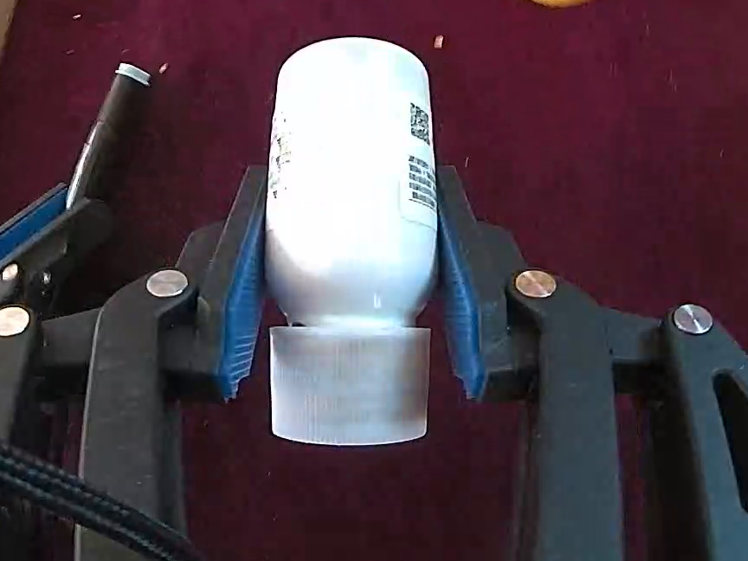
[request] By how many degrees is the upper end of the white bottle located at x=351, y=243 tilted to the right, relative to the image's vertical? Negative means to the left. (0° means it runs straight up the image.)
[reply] -1
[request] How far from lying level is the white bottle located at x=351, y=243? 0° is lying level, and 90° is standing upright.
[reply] 0°
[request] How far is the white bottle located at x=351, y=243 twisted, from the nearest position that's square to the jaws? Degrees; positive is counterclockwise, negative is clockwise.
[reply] 2
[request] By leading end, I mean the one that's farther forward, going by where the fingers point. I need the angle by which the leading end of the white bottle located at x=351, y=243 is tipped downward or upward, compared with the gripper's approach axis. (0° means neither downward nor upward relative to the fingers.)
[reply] Upward by 49°
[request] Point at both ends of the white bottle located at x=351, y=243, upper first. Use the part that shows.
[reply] x=346, y=38 and x=355, y=444
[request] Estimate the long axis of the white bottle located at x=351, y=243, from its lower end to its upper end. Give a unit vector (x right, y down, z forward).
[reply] x=-0.03, y=-1.00, z=0.02
